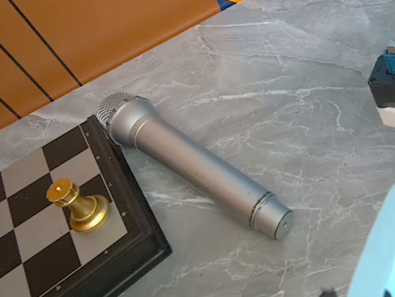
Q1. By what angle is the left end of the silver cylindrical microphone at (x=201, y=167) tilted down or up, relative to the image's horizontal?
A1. Up by 35°.

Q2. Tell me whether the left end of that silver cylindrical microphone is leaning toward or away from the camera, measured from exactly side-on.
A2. Away.

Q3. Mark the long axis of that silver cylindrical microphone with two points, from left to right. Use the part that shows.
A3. (x=104, y=99) and (x=289, y=228)

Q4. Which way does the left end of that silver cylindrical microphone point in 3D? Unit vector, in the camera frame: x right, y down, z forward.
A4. x=-0.66, y=-0.45, z=0.60

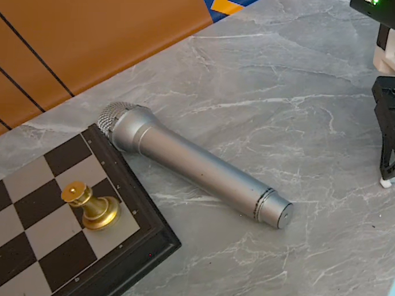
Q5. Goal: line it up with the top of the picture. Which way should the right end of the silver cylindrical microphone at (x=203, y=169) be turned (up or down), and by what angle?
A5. Turn it up by 30°.

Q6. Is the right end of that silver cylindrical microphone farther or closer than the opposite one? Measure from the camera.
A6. Closer.

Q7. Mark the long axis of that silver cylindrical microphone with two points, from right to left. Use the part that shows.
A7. (x=289, y=218) and (x=103, y=111)

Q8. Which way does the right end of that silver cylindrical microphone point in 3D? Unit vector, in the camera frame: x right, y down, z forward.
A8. x=0.69, y=0.41, z=-0.59

